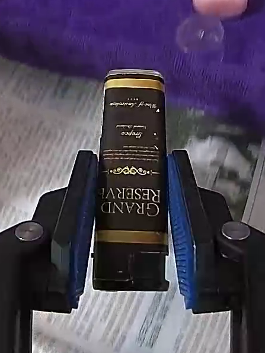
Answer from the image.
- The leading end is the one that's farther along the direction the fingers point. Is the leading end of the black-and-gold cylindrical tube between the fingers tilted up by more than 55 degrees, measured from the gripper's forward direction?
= no
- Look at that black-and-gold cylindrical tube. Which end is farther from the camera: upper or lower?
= upper
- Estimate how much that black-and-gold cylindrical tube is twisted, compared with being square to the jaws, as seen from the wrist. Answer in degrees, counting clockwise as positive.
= 0
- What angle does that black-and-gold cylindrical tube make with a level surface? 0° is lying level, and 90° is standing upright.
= 5 degrees
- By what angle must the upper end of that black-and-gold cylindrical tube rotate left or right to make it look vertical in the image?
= 0 degrees
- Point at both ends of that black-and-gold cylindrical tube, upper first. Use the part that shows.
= column 132, row 69 and column 133, row 291
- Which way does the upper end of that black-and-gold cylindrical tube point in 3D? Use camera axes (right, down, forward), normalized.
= x=0.00, y=-0.98, z=0.20
